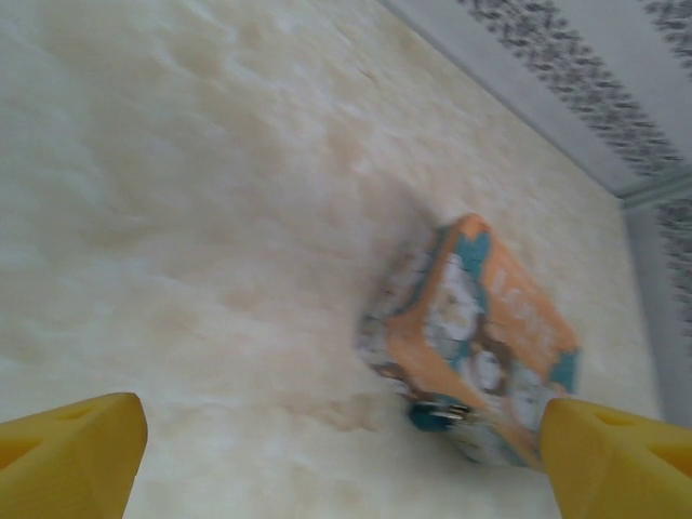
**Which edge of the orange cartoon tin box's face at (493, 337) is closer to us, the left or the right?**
left

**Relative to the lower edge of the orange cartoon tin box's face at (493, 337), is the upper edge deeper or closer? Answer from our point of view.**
deeper

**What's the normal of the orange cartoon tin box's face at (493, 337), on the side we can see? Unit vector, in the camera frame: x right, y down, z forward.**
x=0.61, y=-0.26, z=-0.75

